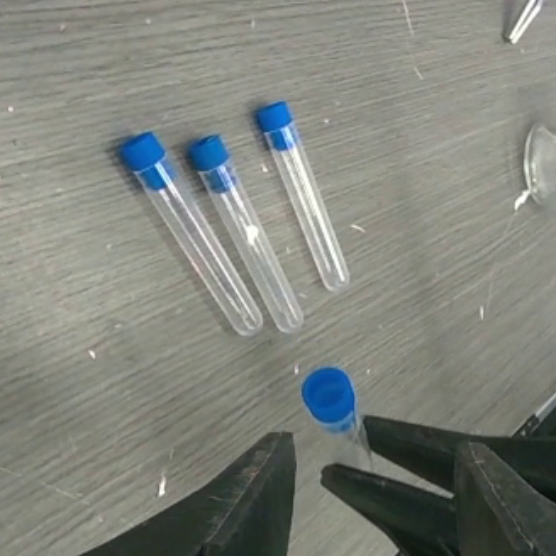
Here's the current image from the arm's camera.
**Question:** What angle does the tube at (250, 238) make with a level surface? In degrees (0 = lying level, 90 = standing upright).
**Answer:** 2°.

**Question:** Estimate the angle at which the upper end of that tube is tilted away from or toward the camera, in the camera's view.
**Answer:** Toward the camera by 20°.

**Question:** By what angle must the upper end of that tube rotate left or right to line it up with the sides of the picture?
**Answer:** Turn it right by 26°.

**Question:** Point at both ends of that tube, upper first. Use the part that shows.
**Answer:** (201, 139) and (295, 330)

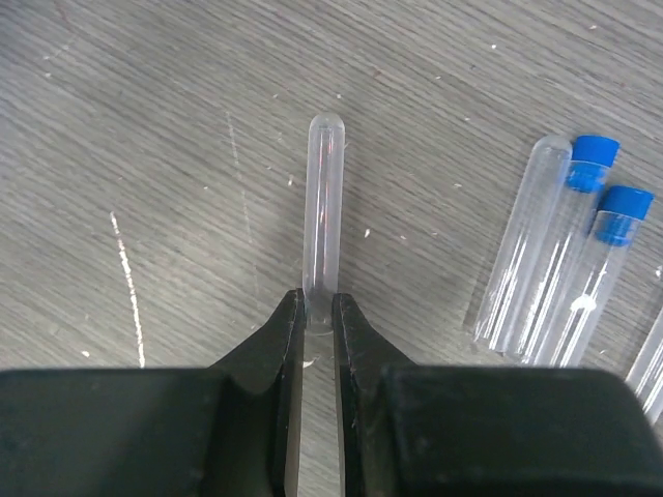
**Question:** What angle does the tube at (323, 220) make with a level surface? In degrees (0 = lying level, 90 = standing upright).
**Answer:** 0°.

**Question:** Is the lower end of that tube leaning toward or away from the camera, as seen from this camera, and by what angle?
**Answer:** Away from the camera by 2°.

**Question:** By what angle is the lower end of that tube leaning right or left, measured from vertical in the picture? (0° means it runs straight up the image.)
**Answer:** Left by 2°.

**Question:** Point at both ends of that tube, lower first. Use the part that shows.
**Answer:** (320, 323) and (326, 113)

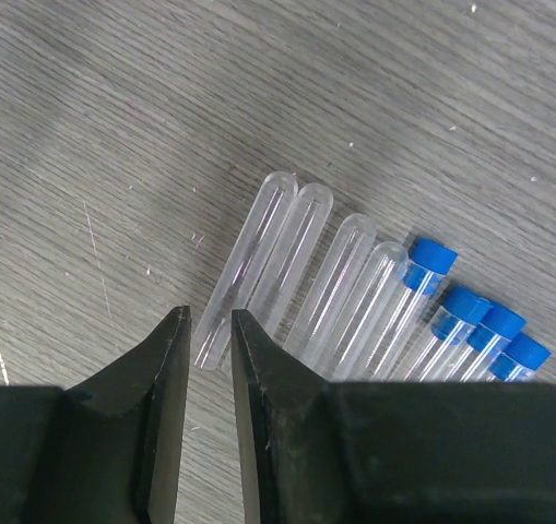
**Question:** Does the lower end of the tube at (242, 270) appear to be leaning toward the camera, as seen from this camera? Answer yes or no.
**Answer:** No.

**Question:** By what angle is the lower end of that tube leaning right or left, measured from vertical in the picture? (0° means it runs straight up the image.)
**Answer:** Left by 25°.

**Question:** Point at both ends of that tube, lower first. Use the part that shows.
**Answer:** (197, 366) and (288, 172)

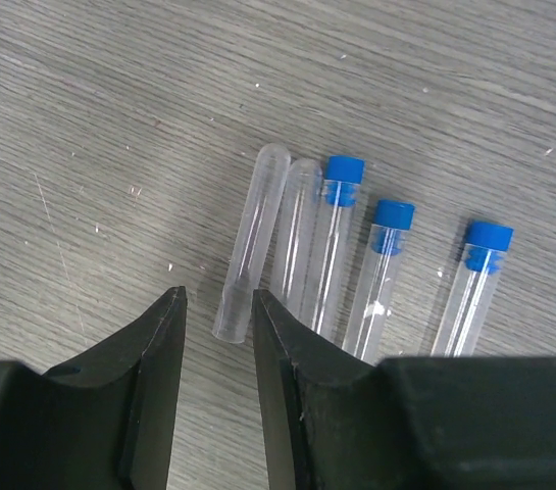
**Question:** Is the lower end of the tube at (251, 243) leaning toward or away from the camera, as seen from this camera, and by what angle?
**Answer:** Away from the camera by 7°.

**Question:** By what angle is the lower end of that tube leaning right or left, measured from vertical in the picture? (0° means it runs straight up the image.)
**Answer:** Left by 16°.

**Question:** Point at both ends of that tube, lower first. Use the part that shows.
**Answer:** (224, 340) and (279, 144)

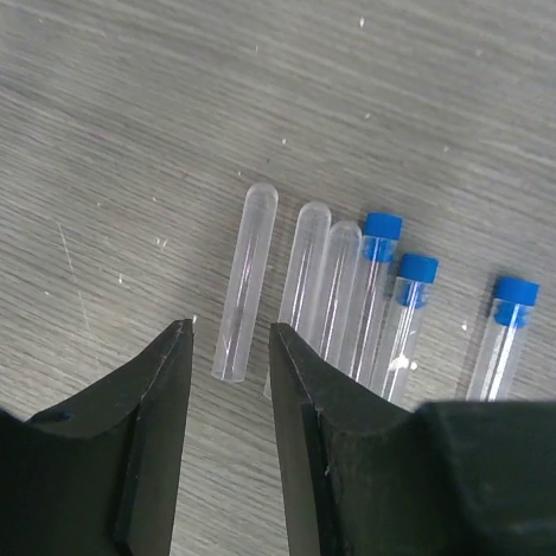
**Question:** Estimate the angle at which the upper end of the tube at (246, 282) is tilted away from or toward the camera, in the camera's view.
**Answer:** Toward the camera by 5°.

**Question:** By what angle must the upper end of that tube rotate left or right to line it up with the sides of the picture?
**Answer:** Turn it left by 10°.

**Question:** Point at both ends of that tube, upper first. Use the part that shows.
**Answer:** (263, 183) and (228, 381)

